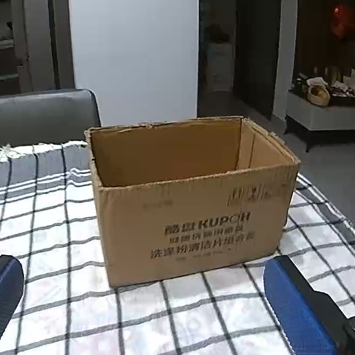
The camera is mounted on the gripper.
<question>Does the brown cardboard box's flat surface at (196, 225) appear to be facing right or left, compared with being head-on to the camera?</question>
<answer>right</answer>
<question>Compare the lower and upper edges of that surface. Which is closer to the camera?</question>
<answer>the upper edge</answer>
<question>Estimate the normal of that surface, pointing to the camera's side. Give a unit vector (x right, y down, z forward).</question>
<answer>[0.29, 0.53, -0.79]</answer>
